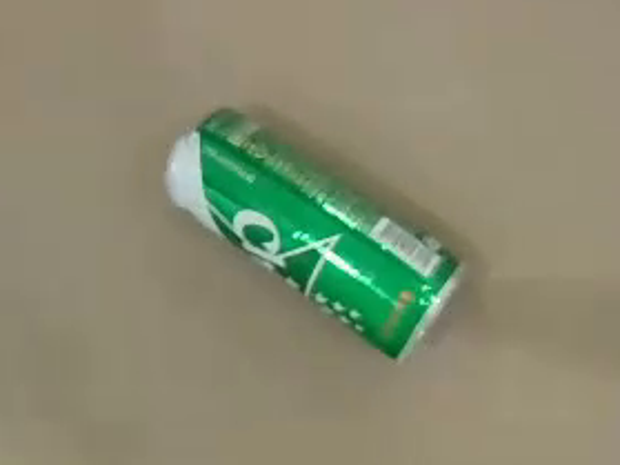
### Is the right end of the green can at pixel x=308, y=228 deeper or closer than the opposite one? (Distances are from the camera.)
closer

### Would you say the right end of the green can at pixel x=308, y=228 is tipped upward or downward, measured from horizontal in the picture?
downward

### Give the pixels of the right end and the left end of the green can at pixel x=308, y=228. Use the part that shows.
x=435, y=321 and x=177, y=141

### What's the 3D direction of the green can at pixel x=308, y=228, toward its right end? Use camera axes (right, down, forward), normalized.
(0.81, 0.55, -0.22)

